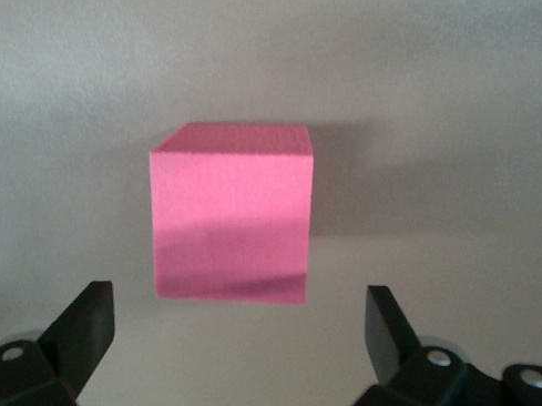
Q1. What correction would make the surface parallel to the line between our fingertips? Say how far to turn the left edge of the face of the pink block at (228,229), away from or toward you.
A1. Turn it toward me by 2 degrees

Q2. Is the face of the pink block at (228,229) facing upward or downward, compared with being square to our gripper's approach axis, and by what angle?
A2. Down by 7 degrees

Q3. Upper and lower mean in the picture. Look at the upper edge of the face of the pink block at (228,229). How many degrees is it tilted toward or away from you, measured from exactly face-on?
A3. Toward by 23 degrees

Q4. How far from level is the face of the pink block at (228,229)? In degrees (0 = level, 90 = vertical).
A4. 1 degree

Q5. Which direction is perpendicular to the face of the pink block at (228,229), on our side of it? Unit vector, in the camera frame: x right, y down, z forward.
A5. [-0.03, 0.34, -0.94]

